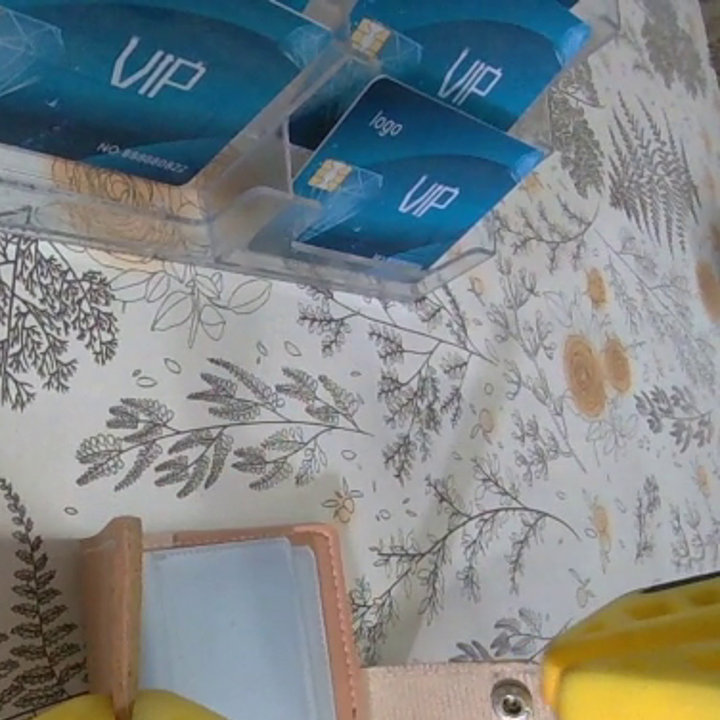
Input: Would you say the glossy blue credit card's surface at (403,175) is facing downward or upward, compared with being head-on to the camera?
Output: Down.
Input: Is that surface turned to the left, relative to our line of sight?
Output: Nope.
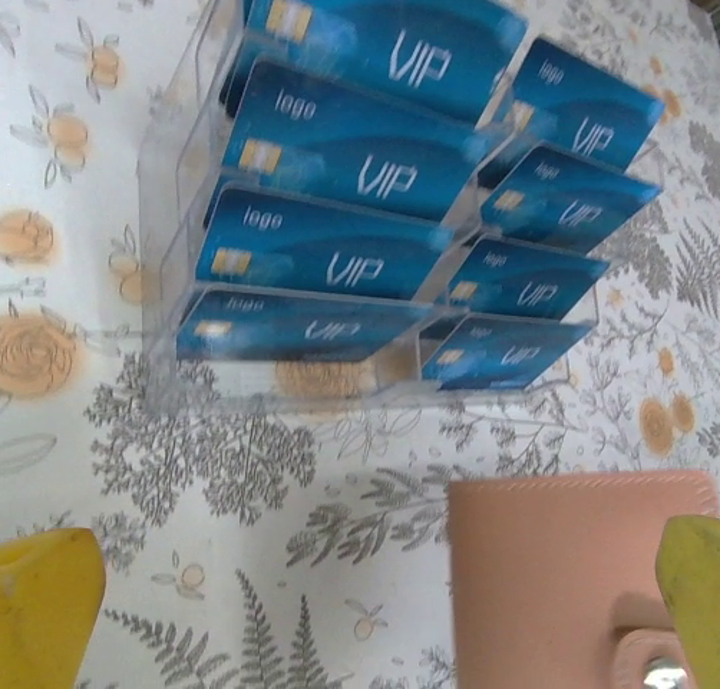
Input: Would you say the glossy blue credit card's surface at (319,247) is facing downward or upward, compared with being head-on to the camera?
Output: Down.
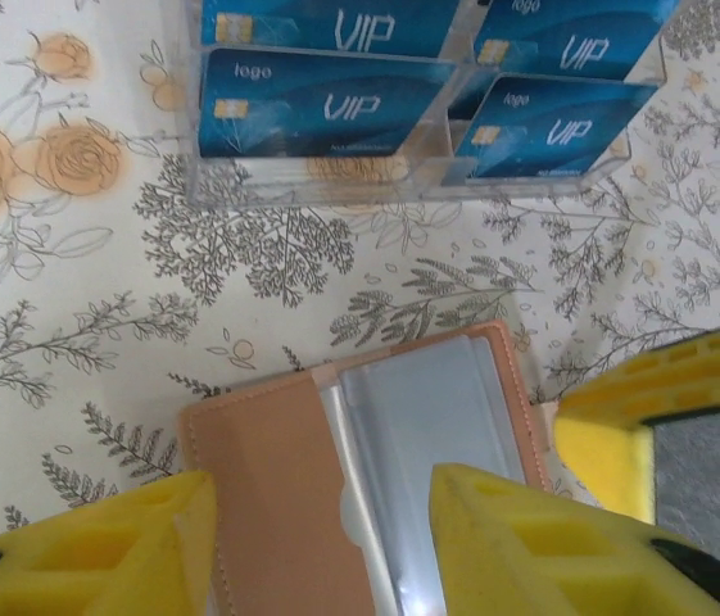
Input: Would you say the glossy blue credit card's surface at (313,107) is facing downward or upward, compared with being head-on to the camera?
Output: Down.
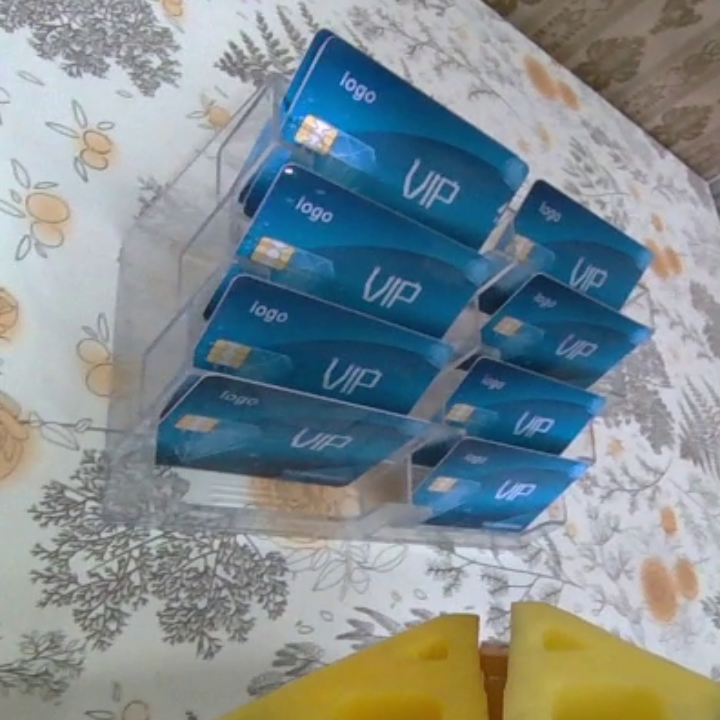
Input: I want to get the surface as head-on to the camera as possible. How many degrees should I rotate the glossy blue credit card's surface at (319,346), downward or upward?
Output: Turn it 38° up.
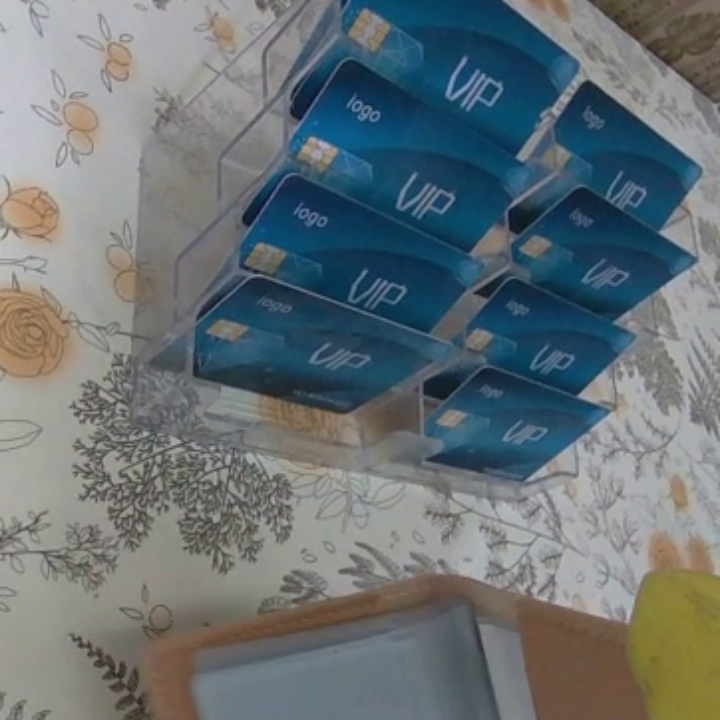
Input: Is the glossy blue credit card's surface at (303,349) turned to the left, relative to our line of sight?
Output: Nope.
